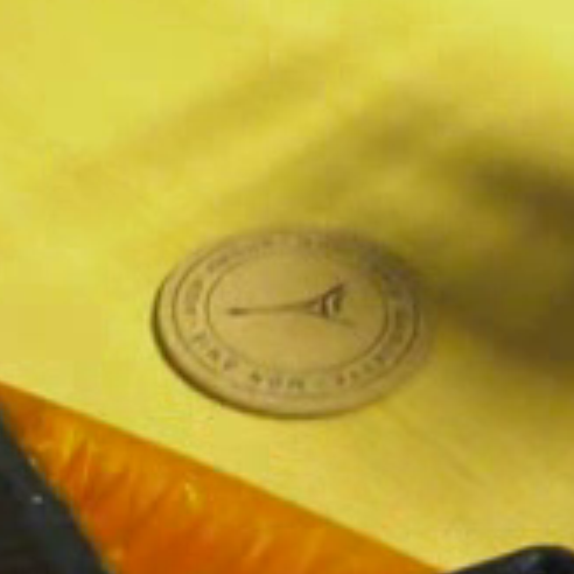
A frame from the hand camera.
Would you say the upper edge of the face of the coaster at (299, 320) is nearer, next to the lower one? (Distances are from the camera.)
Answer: no
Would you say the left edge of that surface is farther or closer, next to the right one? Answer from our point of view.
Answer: closer
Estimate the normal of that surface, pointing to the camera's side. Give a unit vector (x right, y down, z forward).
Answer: x=0.23, y=-0.72, z=-0.66
